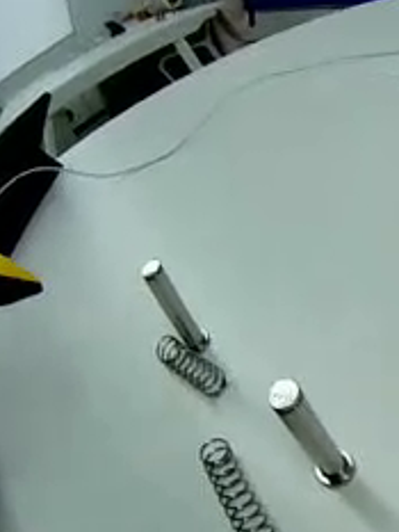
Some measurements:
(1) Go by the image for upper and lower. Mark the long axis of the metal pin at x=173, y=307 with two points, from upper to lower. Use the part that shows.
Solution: x=147, y=263 and x=202, y=349
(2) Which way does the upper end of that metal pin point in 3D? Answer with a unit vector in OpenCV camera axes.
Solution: (-0.42, -0.72, -0.55)
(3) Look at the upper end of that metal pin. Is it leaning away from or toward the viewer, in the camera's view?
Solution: Toward
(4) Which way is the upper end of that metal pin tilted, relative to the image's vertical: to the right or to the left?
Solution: Left
